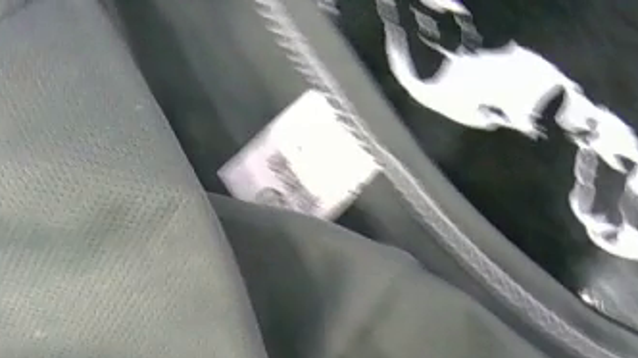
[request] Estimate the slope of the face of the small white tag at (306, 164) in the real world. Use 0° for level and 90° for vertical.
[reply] 5 degrees
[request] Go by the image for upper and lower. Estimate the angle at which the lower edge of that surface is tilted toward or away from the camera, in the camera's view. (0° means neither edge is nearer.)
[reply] toward the camera by 1 degree
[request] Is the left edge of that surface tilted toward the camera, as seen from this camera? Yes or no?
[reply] no
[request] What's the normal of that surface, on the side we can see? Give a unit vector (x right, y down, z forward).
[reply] [-0.30, 0.00, -0.96]
